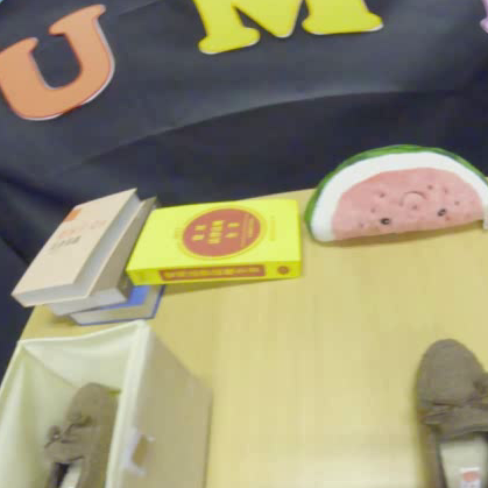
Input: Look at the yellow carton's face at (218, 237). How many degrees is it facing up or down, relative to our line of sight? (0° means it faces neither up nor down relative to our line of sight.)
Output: up by 49°
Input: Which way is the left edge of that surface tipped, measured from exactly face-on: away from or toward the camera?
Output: away
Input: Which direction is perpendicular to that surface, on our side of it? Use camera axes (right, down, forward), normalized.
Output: x=-0.11, y=-0.73, z=-0.67
